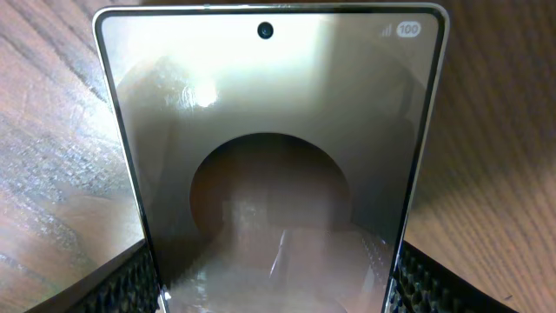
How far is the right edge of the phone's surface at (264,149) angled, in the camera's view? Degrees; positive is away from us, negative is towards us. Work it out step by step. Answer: Normal (right, down, forward): [-0.03, 0.38, -0.93]
Result: -5
